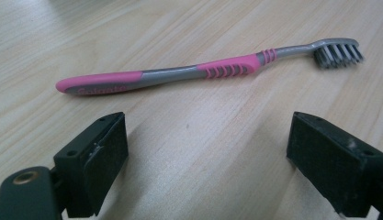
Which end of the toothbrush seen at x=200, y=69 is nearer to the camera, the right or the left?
left
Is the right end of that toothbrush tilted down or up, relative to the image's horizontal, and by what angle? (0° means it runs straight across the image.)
up by 10°
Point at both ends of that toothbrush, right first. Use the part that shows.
x=363, y=41 and x=58, y=94
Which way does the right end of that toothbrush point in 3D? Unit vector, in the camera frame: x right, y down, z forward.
x=0.97, y=-0.19, z=0.13
